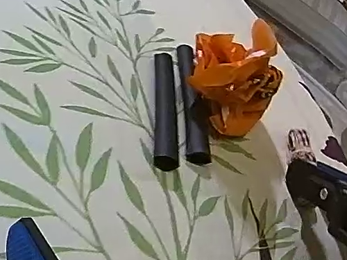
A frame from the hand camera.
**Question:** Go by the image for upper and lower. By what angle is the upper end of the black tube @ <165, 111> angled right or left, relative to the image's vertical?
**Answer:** Left by 2 degrees.

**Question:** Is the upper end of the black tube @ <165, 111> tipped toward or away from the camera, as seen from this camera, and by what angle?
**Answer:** Away by 52 degrees.

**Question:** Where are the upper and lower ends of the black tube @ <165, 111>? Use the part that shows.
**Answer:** <162, 52> and <166, 170>

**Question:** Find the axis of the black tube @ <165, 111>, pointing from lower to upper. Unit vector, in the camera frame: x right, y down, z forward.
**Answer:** [-0.03, -0.67, 0.75]

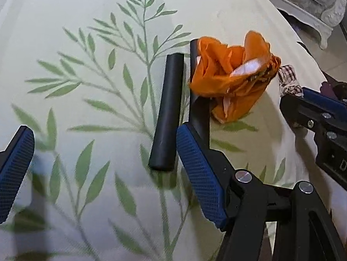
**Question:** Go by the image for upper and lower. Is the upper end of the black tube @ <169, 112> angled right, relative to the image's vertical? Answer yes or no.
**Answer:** Yes.

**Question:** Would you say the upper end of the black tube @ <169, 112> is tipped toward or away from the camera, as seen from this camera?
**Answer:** Away.

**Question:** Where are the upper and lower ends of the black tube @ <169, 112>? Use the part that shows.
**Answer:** <176, 52> and <159, 170>

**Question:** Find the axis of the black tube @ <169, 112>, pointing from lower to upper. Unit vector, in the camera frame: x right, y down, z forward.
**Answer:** [0.11, -0.87, 0.48]

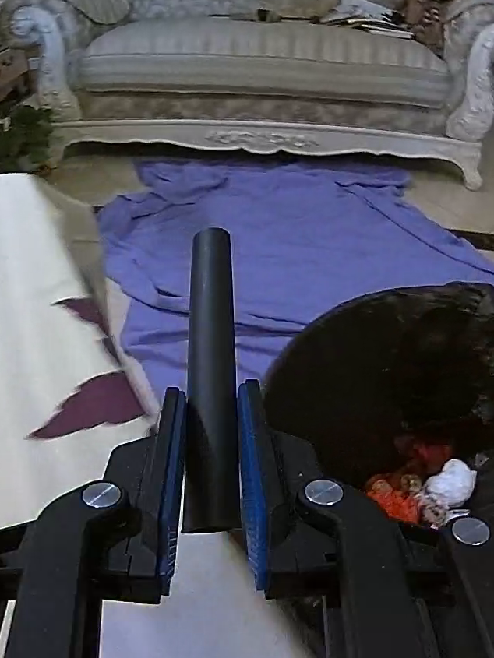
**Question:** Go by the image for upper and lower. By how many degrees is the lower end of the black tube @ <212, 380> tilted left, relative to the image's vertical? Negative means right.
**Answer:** 1

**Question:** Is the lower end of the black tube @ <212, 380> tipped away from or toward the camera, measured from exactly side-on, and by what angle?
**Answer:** Toward by 30 degrees.

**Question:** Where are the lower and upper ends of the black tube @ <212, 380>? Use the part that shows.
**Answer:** <209, 532> and <214, 227>

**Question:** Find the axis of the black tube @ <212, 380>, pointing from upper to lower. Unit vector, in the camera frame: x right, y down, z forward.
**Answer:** [0.03, 0.84, -0.55]

